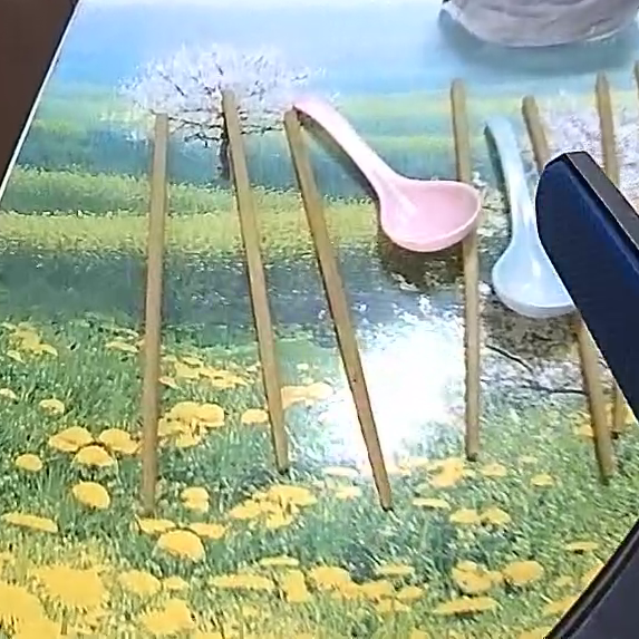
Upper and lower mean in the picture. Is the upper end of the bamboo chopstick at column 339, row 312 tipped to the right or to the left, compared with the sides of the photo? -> Left.
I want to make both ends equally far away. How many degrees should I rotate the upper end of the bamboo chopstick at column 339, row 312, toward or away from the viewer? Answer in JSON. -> {"turn": "toward", "degrees": 30}
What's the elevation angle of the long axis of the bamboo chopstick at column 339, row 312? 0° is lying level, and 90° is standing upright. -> 0°.
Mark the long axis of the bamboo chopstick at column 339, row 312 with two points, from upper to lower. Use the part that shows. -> column 288, row 110 and column 389, row 509
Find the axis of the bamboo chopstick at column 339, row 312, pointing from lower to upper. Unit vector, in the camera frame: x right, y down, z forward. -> [-0.20, -0.87, 0.46]
